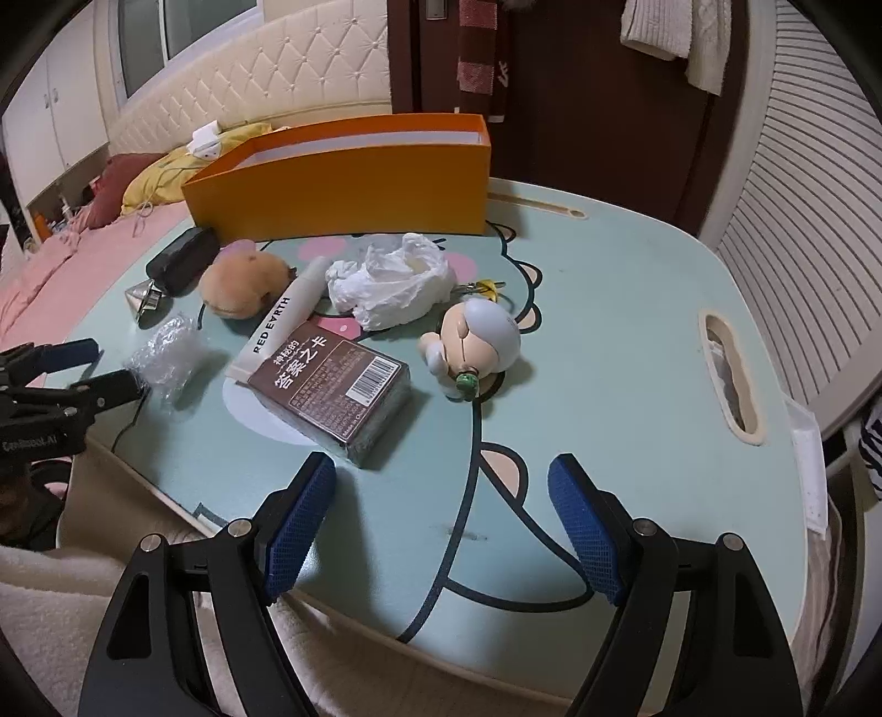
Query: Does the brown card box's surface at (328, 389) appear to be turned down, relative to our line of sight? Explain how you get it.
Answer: Normal (right, down, forward): (0.02, -0.61, -0.79)
Result: No.
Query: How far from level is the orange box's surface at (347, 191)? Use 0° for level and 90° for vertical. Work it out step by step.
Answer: Normal (right, down, forward): (-0.05, 0.80, -0.60)
Up: (0.00, -0.64, -0.77)
Result: 88°.
